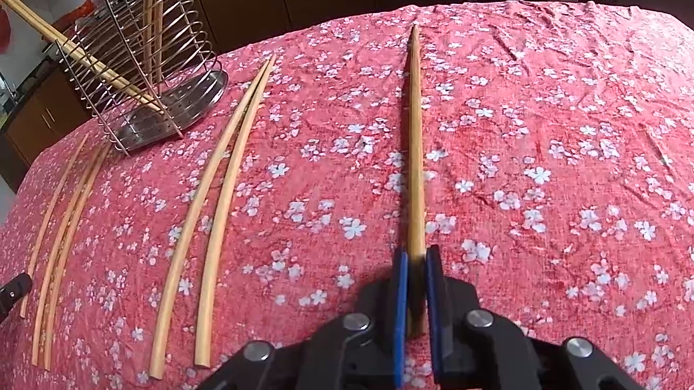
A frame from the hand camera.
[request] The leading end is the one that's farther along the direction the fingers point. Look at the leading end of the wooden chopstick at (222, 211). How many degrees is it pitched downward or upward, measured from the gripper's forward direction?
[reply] up by 35°
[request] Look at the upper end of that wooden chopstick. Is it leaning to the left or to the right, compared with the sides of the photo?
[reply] right
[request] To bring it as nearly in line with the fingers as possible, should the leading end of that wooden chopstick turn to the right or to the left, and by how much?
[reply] turn it right by 11°
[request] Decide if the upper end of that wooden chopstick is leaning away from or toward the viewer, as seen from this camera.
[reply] away
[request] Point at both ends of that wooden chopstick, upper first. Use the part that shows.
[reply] (272, 61) and (202, 366)
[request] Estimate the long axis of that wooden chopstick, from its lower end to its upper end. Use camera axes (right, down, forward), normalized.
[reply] x=-0.02, y=-0.78, z=0.63
